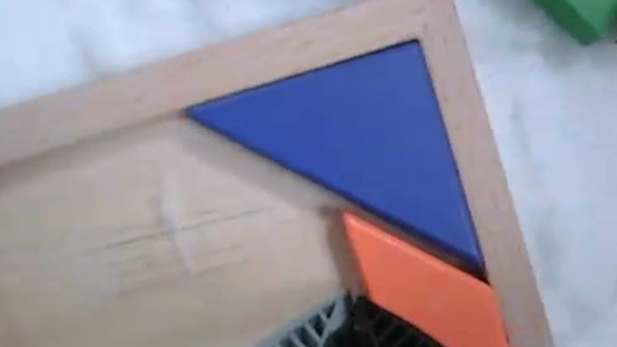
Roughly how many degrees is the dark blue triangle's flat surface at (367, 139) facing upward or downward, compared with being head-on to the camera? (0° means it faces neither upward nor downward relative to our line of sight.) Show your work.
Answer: Normal (right, down, forward): [-0.01, -0.01, -1.00]
Result: up by 4 degrees
